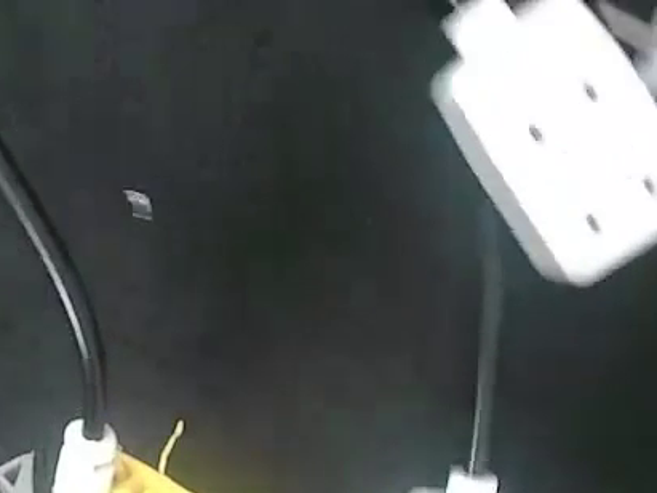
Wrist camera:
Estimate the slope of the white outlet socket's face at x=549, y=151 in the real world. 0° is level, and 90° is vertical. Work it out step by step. Normal (right, down, forward): x=0.16, y=0.10, z=-0.98
Up: x=0.15, y=0.17, z=-0.98
Result: 4 degrees
